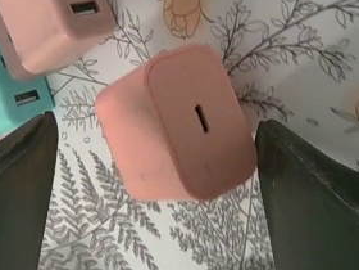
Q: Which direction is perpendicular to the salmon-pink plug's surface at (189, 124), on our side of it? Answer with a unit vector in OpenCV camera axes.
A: [0.50, -0.08, -0.86]
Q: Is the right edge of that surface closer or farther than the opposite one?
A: farther
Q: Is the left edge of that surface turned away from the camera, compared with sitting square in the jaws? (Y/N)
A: N
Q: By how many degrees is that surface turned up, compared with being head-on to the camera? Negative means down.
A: 7
